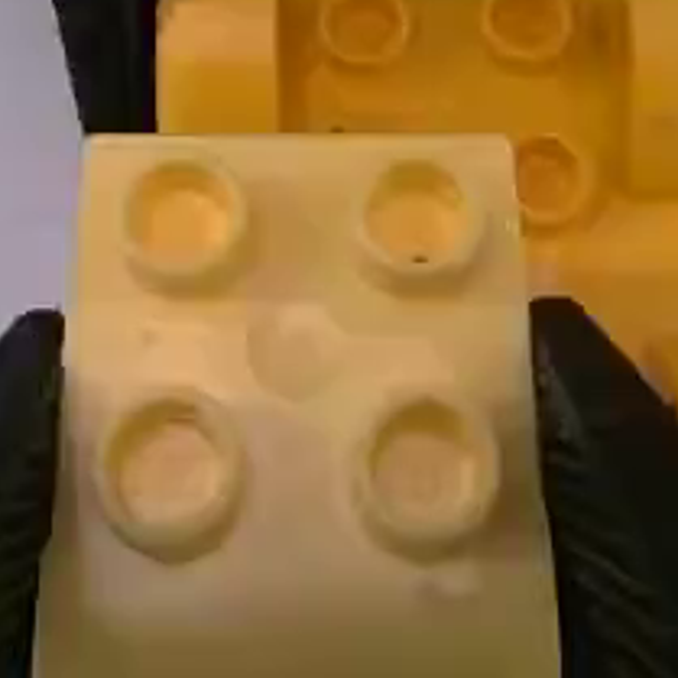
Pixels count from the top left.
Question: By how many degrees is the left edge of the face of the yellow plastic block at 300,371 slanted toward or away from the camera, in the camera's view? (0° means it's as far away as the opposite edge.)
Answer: 0°

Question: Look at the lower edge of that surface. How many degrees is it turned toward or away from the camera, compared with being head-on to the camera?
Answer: 15° toward

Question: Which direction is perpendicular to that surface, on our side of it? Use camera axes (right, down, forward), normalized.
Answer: (0.03, -0.27, -0.96)

